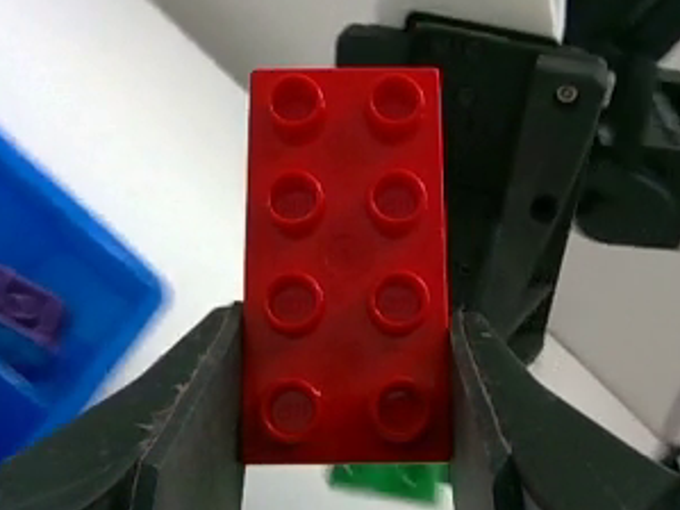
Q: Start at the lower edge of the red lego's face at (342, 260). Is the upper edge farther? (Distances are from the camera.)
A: yes
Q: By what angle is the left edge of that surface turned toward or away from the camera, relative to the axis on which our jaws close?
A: 1 degree toward
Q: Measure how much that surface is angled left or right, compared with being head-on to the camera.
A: 2 degrees left
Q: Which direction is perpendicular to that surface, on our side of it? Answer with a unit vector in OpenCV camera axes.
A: (-0.04, -0.19, -0.98)
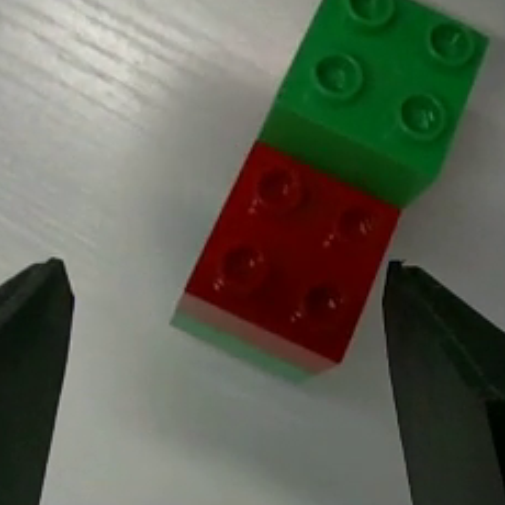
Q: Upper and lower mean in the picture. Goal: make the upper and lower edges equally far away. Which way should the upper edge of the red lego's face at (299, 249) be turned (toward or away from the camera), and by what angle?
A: turn it 2 degrees toward the camera
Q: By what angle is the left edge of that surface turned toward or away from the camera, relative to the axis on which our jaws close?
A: 1 degree toward
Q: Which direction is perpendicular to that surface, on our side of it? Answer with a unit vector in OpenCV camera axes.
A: (0.01, -0.03, -1.00)
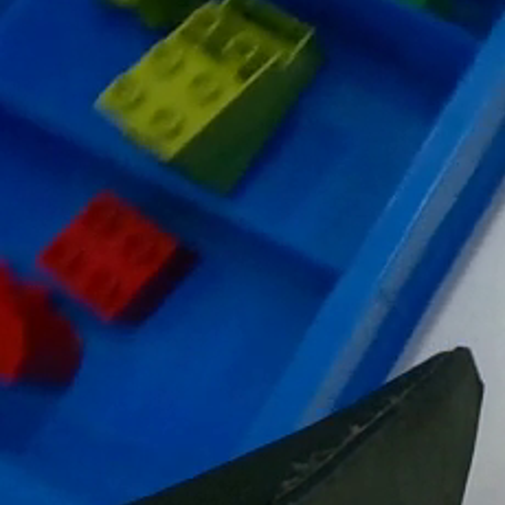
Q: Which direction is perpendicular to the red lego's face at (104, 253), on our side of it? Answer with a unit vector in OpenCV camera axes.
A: (-0.33, -0.20, -0.92)
